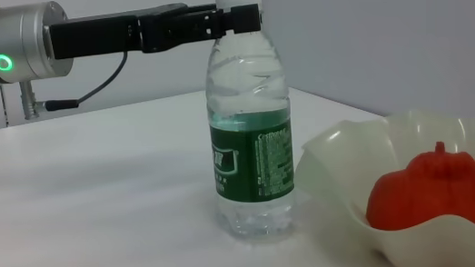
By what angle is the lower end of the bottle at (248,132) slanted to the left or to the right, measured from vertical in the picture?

right by 5 degrees

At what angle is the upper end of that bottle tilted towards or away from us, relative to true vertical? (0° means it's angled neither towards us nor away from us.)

away by 6 degrees

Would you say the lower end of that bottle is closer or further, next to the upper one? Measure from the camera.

further

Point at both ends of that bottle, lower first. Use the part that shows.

(258,237) and (239,33)

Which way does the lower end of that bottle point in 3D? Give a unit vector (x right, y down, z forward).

[0.09, 0.98, 0.20]

